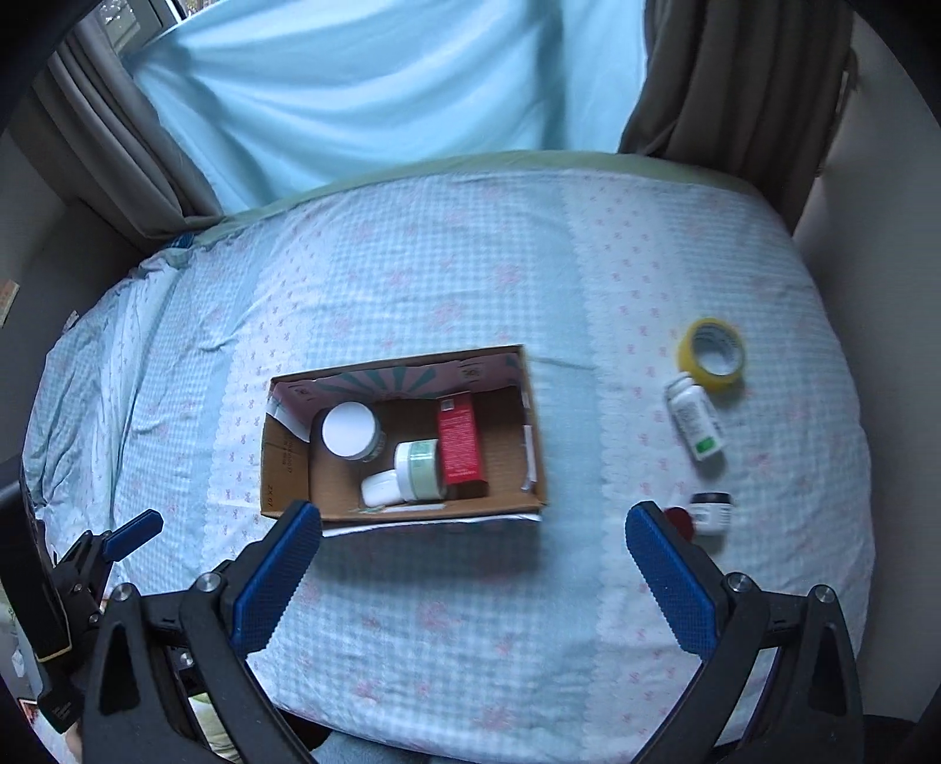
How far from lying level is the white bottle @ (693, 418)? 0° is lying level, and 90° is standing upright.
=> 0°
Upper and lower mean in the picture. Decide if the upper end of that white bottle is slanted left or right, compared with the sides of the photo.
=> left
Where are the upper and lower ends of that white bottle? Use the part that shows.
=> (675, 377) and (710, 460)
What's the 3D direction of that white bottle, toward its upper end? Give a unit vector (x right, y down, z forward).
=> (-0.26, -0.88, 0.40)
